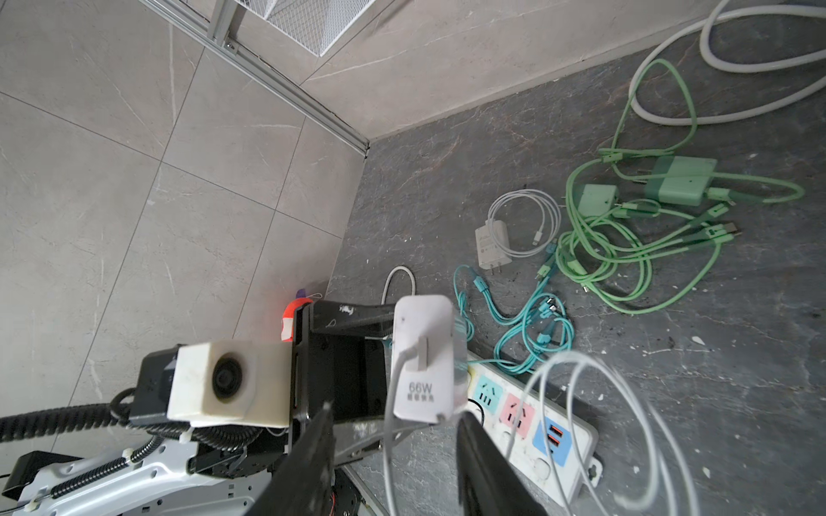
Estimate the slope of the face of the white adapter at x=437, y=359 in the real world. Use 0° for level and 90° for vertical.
28 deg.
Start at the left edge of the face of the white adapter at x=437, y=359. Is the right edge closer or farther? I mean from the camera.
Closer.
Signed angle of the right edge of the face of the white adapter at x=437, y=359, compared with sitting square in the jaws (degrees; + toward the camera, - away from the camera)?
19
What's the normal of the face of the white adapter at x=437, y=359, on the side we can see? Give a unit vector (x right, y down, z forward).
x=-0.26, y=-0.34, z=-0.90
